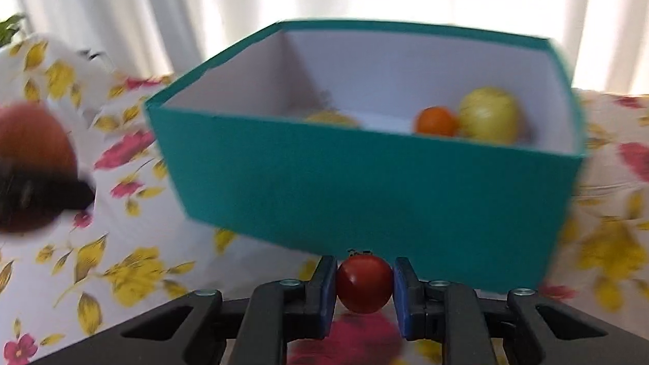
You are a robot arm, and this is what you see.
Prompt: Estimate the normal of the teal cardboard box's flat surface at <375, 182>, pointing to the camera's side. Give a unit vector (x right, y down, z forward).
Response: (-0.40, 0.60, -0.70)

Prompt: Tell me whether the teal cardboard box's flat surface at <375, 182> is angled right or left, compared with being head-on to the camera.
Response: Left.

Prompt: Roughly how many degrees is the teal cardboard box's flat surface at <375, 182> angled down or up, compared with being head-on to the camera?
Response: 39° down.

